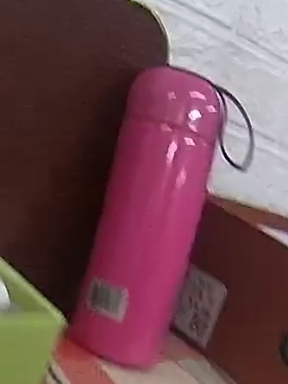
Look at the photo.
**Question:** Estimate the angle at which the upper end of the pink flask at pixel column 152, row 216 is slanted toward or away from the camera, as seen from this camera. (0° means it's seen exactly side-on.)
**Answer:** 1° away

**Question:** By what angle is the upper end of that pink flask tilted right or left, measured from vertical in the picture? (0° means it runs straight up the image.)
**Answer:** 13° right

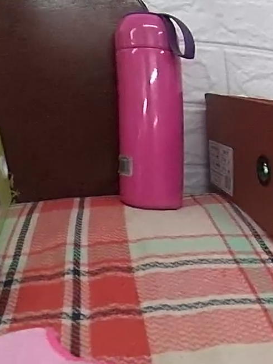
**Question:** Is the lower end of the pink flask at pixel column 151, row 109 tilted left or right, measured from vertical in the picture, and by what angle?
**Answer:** 1° left

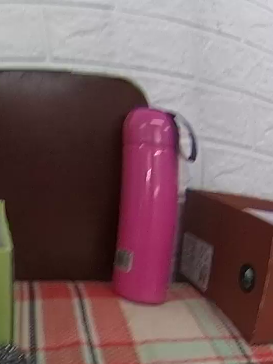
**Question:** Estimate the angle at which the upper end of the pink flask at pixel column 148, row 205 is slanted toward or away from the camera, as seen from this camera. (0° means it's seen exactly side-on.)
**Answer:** 3° away

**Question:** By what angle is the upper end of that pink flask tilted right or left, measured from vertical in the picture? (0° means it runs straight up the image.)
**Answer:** 2° right

